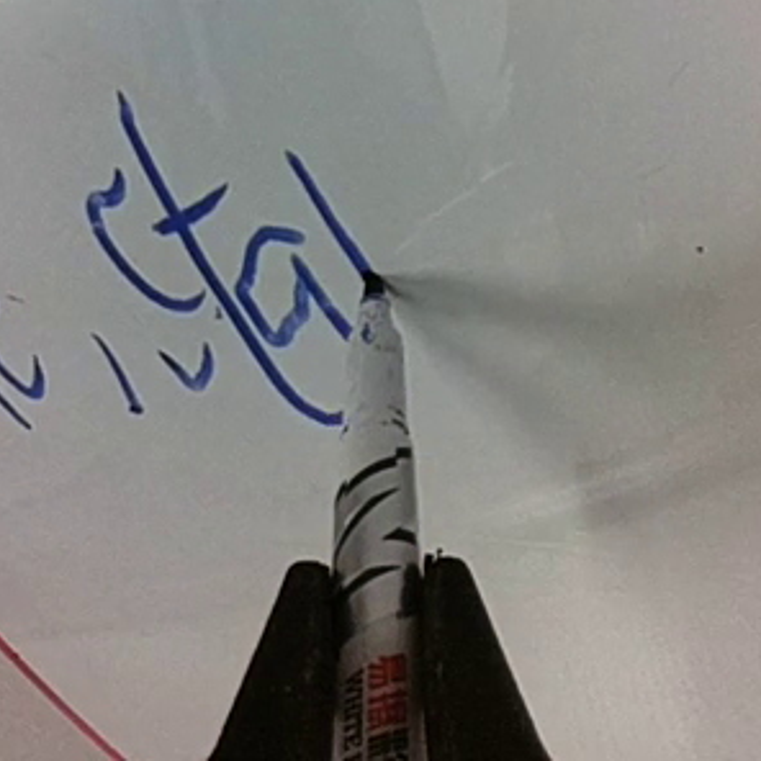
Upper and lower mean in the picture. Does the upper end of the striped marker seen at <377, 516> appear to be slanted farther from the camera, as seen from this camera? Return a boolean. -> True
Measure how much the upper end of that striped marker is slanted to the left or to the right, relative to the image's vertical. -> 0 deg.
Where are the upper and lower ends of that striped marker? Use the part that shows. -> <378, 273> and <376, 760>
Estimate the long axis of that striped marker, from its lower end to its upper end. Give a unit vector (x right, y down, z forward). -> x=0.00, y=-0.59, z=0.81
